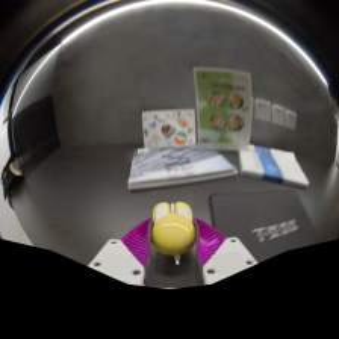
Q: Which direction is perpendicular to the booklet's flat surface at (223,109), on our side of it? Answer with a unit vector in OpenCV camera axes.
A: (-0.17, 0.52, -0.83)
